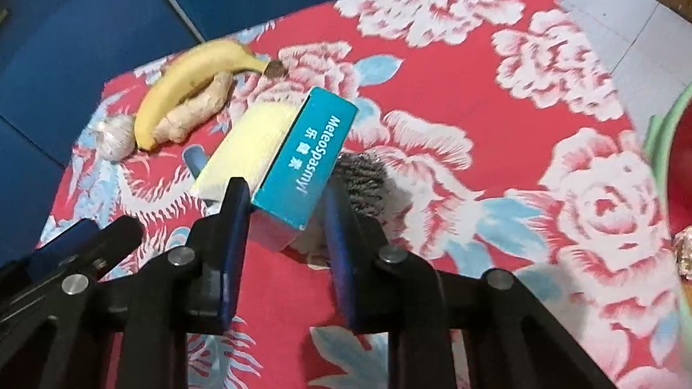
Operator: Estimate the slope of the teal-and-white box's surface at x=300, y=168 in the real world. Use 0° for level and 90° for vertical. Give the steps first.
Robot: Normal (right, down, forward): (0.14, -0.19, -0.97)
Up: (-0.29, -0.42, -0.86)
Result: 29°
